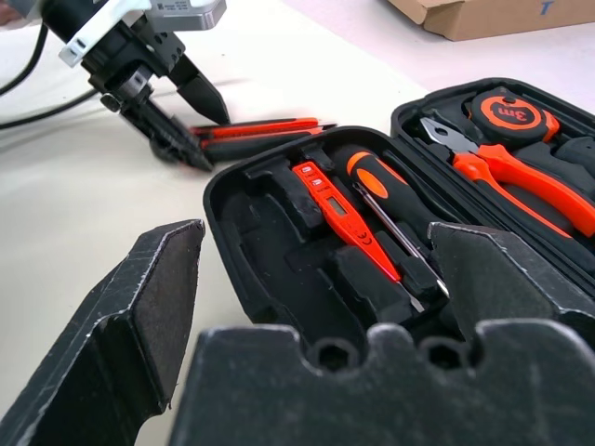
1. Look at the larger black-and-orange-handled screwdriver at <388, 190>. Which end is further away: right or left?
the left end
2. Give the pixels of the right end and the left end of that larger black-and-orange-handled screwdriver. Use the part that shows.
<437, 234> and <341, 147>
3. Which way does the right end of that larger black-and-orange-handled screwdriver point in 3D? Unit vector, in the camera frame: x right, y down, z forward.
x=0.55, y=0.66, z=-0.52
